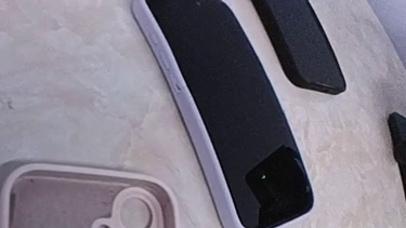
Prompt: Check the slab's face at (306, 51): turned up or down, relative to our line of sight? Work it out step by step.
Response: Normal (right, down, forward): (0.58, -0.42, -0.70)
Result: up

